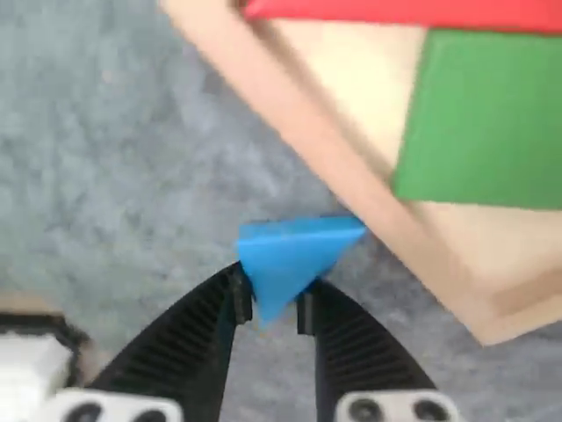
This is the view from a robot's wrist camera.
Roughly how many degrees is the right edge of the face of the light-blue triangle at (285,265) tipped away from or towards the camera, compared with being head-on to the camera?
towards the camera by 2°
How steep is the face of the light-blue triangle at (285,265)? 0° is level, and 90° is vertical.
7°
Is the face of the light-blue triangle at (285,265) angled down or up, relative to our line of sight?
down
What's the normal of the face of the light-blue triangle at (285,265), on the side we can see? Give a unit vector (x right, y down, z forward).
x=-0.04, y=0.58, z=-0.82
